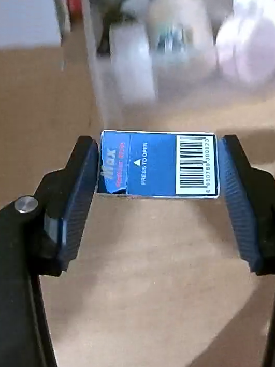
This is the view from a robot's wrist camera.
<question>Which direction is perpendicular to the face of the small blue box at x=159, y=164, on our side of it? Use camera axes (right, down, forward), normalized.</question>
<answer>(-0.08, -0.15, -0.98)</answer>
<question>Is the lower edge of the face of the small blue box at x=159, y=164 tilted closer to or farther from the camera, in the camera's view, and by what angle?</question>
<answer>12° closer</answer>
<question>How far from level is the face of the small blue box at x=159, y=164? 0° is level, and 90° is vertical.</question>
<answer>17°</answer>
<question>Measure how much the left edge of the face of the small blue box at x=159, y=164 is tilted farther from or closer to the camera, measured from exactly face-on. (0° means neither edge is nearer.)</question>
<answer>1° farther</answer>
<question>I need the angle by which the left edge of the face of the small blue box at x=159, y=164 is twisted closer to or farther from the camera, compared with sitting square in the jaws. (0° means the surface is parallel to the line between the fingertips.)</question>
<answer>2° farther</answer>
